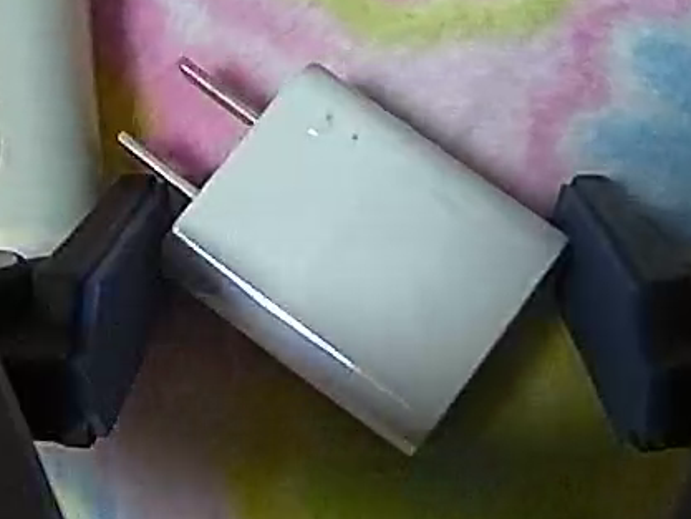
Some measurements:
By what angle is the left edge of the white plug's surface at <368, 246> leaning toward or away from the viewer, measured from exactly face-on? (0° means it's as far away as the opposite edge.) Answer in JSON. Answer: {"direction": "away", "degrees": 2}
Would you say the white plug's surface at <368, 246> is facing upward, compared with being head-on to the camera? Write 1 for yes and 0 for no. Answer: 1
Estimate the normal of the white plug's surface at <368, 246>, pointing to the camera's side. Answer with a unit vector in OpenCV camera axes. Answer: [-0.05, -0.16, -0.99]
